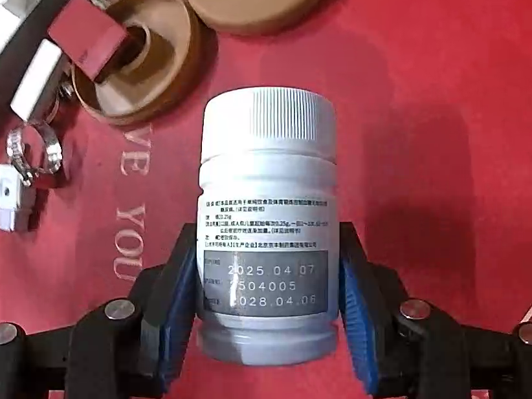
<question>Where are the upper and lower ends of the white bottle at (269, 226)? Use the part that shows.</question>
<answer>(268, 87) and (270, 365)</answer>
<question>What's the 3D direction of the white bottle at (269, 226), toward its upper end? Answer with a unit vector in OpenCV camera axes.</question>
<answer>(-0.01, -0.99, 0.14)</answer>
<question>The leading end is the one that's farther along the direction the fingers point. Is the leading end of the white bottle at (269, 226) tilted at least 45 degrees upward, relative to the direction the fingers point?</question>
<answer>yes</answer>
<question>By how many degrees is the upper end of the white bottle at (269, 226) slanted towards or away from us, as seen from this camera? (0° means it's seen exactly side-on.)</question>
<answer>4 degrees away from us</answer>
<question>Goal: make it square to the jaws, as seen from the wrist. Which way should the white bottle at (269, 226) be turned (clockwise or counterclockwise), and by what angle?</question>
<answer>turn it 1 degree clockwise</answer>
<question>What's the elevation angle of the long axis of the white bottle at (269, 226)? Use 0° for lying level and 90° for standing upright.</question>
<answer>1 degree</answer>
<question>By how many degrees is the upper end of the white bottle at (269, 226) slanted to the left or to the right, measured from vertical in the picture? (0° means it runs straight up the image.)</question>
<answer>0 degrees</answer>
